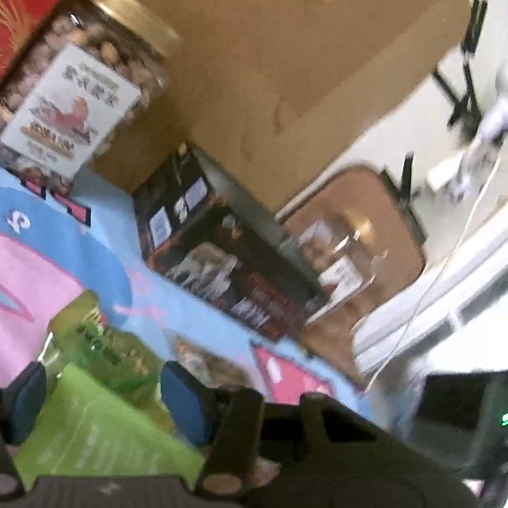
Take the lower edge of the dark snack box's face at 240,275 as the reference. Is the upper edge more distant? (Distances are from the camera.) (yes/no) No.
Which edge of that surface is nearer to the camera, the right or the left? The left edge.
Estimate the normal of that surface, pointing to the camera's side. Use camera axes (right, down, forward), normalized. [0.33, 0.61, -0.72]
